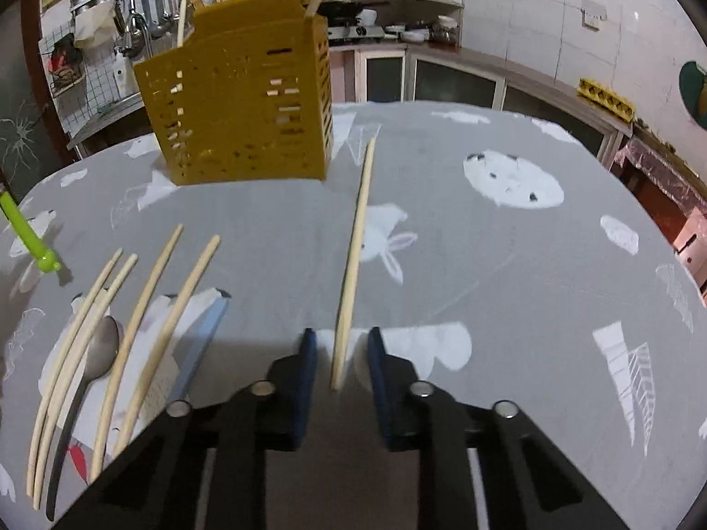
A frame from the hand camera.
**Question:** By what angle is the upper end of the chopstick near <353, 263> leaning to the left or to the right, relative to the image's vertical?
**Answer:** 9° to the right

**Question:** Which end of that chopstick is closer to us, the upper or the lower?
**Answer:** the lower end

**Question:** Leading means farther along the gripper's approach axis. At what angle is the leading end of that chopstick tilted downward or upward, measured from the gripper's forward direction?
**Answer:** 35° upward

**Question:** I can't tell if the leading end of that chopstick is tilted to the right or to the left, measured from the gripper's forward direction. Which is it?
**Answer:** to the right

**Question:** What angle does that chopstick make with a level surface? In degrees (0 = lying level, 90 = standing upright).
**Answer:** 0°

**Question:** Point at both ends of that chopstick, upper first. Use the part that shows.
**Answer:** <371, 137> and <333, 389>

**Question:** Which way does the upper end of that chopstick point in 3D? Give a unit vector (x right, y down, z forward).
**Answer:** [0.12, -0.77, 0.63]

